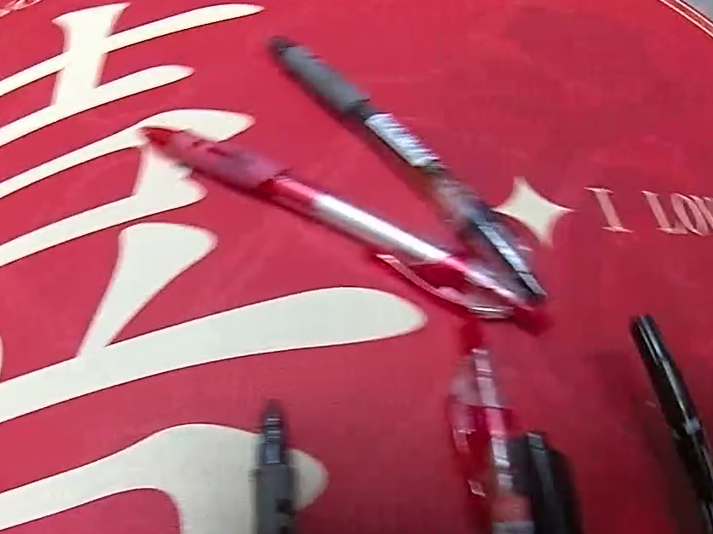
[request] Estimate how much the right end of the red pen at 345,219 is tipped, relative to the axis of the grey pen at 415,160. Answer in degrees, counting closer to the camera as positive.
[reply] -11
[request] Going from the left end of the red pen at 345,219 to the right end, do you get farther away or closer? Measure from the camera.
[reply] Closer.
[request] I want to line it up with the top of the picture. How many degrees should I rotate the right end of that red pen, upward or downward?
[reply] Turn it 27 degrees up.
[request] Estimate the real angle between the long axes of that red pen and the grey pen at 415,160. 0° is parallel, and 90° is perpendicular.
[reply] 22 degrees.
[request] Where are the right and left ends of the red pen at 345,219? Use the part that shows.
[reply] 536,330 and 143,131
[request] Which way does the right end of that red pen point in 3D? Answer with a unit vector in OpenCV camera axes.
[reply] (0.86, 0.47, -0.18)
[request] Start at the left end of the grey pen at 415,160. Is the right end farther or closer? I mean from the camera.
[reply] Closer.
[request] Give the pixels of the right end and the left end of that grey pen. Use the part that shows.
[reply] 545,297 and 270,40
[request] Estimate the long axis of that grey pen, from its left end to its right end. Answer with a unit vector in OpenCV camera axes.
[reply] (0.62, 0.71, -0.34)
